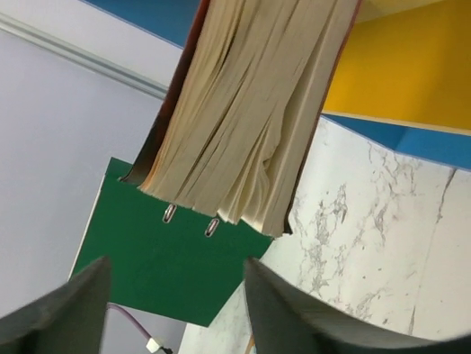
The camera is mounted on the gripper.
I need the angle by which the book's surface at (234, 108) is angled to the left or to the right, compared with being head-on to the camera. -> right by 16°
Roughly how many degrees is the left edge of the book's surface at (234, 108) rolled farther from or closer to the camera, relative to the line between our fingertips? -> closer by 8°
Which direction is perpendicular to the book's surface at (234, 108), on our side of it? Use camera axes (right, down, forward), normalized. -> [0.28, 0.19, -0.94]
